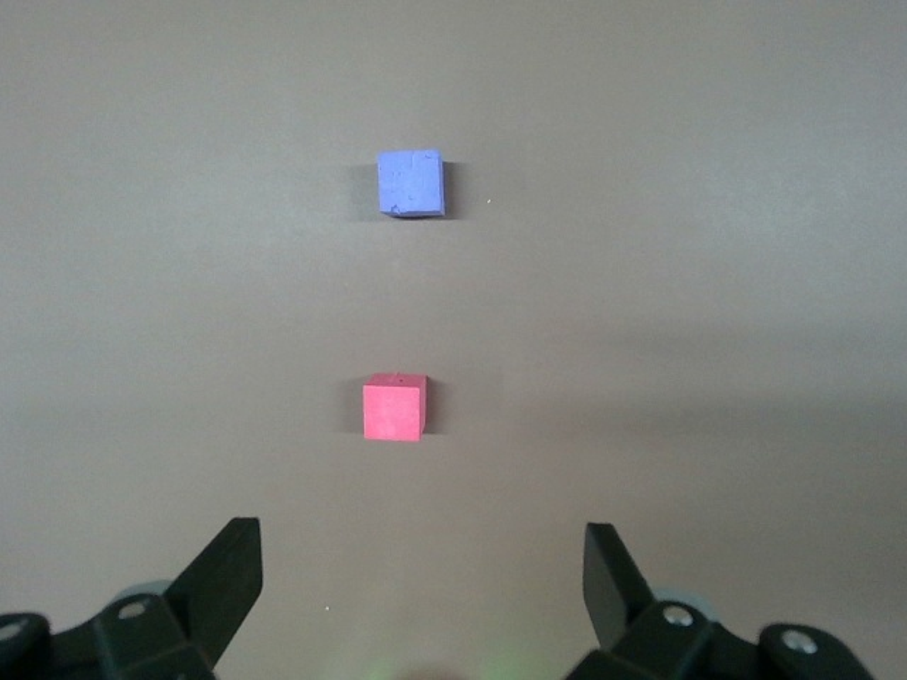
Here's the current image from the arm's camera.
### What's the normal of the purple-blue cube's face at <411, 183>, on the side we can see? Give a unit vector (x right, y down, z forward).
x=-0.06, y=0.15, z=-0.99

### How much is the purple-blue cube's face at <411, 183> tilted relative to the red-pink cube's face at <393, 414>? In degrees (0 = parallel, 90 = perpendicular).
2°

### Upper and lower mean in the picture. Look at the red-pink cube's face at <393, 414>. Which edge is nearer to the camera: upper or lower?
upper

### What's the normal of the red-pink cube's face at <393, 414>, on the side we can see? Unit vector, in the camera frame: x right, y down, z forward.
x=-0.05, y=0.12, z=-0.99

